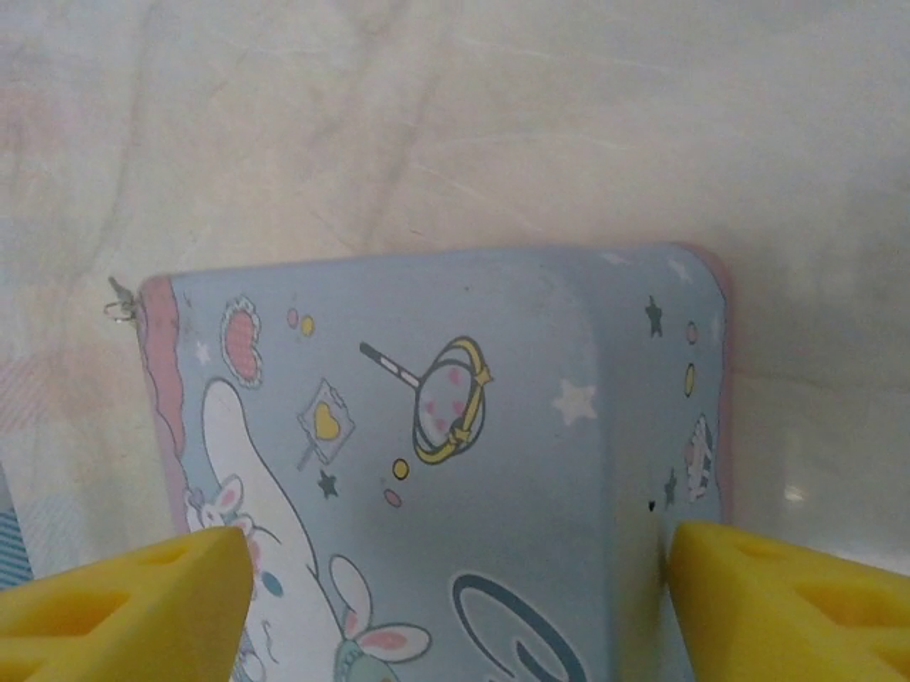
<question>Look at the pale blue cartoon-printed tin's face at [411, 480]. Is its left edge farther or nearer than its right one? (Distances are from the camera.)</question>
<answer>farther</answer>
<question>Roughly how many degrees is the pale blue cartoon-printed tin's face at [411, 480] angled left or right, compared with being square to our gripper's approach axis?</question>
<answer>38° left</answer>
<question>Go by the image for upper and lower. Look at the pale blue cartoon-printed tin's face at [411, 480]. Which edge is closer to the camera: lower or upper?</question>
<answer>upper</answer>
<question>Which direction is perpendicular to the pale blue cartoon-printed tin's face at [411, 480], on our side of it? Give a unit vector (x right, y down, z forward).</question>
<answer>x=-0.60, y=0.16, z=-0.78</answer>
